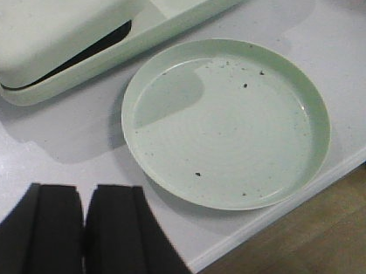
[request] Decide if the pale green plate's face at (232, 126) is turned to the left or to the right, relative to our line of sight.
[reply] Right
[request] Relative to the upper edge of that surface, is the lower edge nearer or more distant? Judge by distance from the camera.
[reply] Nearer
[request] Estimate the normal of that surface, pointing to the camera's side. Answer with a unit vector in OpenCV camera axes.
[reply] x=0.07, y=-0.48, z=-0.87
